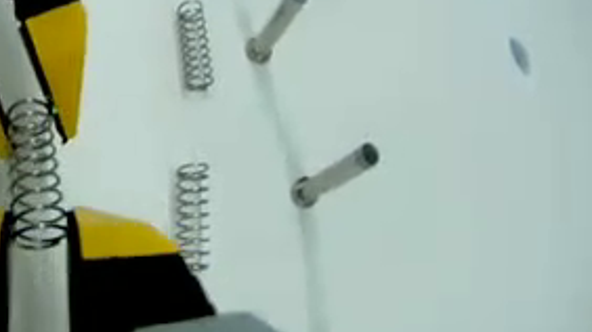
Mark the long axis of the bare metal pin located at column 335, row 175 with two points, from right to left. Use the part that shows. column 376, row 149 and column 293, row 198
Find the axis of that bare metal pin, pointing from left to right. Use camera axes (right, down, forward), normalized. x=0.49, y=-0.30, z=-0.82
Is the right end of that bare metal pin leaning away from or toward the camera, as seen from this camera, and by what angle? 52° toward the camera
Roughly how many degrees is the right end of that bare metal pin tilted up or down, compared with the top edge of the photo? 30° up
